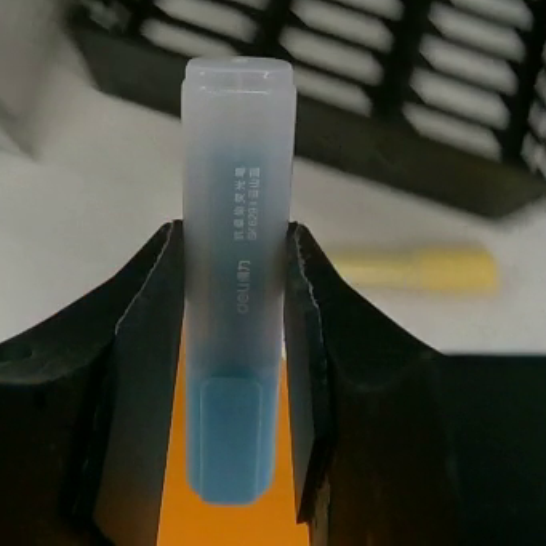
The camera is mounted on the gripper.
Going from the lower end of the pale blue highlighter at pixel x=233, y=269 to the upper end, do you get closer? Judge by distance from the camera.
Yes

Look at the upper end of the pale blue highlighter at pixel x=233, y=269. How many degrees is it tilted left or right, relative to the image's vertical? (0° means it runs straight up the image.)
Right by 3°

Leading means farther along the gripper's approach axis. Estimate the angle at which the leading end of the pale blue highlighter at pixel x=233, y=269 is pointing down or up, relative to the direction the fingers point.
Up by 54°

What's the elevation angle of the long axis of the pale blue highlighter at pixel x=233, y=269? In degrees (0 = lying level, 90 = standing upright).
33°

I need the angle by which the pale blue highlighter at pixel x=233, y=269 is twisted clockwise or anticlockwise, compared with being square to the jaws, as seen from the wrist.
Clockwise by 3°

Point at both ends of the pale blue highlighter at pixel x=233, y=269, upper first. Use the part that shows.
x=244, y=57 and x=222, y=503

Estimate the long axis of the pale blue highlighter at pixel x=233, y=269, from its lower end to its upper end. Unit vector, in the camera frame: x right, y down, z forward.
(0.06, -0.91, -0.41)

